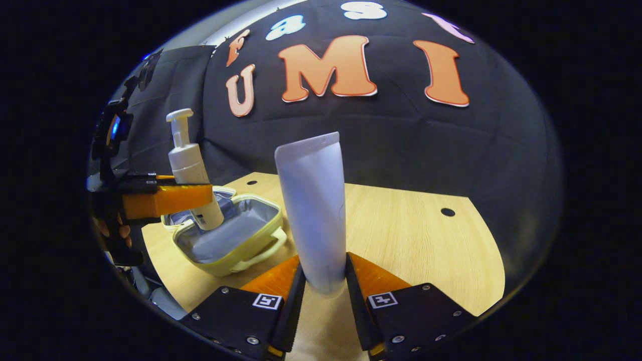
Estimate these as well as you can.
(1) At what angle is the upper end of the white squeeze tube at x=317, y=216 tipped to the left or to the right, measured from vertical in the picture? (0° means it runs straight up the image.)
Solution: 9° to the left.
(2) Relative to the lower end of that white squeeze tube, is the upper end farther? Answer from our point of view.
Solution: Nope.
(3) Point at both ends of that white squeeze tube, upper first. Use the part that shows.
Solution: x=305, y=134 and x=331, y=297
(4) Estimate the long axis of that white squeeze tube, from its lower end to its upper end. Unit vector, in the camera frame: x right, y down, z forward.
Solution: (-0.10, -0.96, -0.26)
